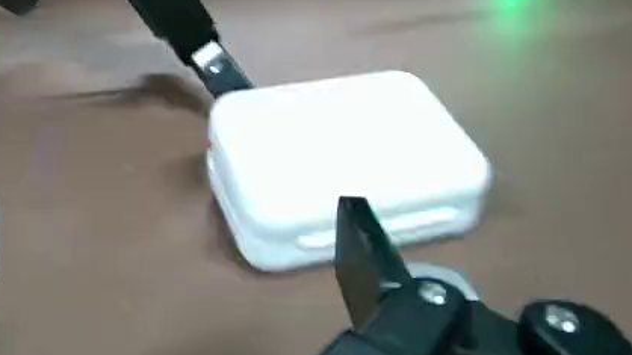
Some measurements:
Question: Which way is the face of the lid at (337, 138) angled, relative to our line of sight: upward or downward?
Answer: up

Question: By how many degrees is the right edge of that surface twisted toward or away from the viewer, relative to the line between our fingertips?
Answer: 2° away

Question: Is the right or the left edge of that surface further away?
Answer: right

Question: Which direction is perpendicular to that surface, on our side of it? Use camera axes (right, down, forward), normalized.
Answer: [0.15, -0.63, -0.76]

